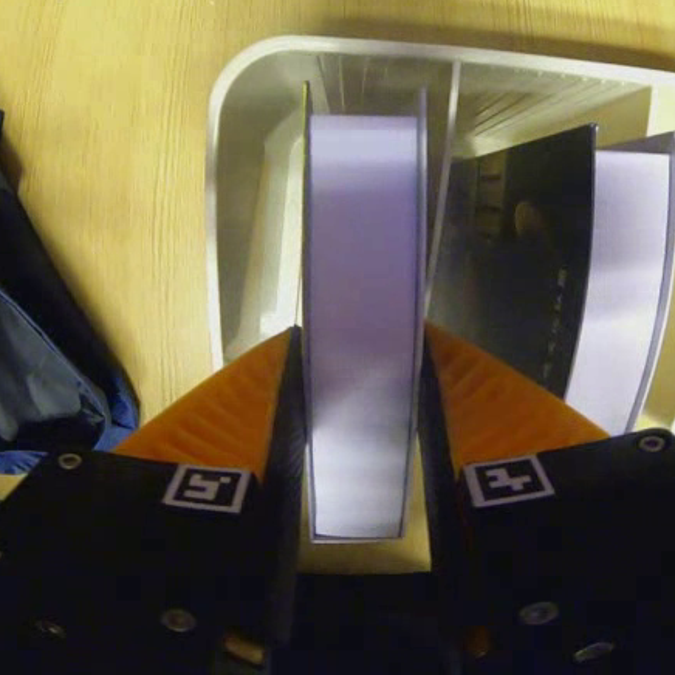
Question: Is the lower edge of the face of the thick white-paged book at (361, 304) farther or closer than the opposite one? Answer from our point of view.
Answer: Farther.

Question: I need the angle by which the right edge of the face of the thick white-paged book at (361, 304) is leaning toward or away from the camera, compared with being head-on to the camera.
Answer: Away by 4 degrees.

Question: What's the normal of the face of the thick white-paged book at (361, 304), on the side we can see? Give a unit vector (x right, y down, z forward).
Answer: [0.01, 0.31, -0.95]

